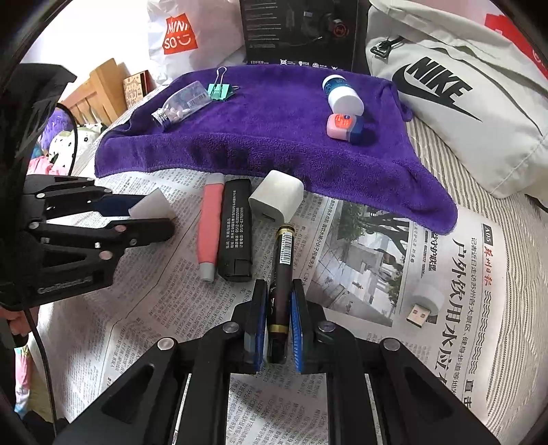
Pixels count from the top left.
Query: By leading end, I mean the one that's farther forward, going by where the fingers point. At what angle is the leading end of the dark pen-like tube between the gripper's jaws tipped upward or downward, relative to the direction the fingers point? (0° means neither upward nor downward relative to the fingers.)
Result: Up by 40°.
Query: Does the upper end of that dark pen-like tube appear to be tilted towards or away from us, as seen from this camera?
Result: Away.
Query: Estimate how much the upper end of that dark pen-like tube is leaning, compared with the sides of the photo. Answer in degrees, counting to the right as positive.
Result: 4
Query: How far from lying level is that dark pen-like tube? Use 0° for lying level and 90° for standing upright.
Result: 6°.
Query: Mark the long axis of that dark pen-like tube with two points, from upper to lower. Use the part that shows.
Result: (285, 224) and (275, 363)
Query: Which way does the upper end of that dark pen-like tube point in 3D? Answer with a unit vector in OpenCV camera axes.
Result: [0.08, -0.78, 0.62]
